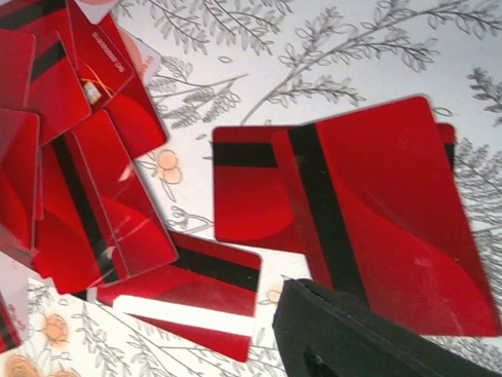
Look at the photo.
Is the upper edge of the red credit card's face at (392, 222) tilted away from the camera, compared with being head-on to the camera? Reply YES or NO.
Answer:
NO
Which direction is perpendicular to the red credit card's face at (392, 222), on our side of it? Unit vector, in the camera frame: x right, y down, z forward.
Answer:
(-0.26, 0.16, -0.95)
